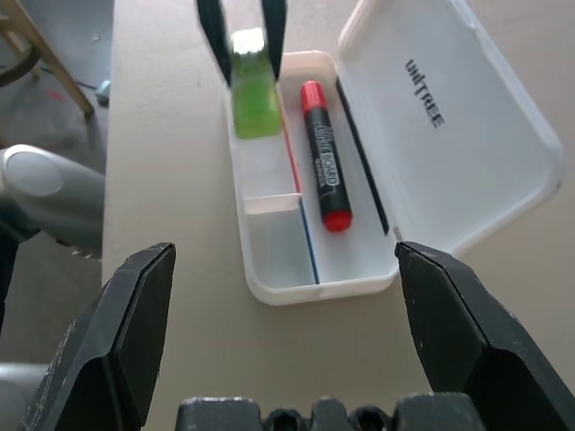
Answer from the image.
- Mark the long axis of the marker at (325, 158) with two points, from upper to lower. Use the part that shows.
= (309, 81) and (340, 231)
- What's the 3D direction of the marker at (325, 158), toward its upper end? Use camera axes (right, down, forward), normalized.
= x=-0.11, y=-0.83, z=0.55
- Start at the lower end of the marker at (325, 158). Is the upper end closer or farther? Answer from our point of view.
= Farther
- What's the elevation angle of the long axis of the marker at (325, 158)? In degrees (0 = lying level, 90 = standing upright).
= 1°
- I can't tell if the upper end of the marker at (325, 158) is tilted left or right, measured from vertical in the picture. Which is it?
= Left
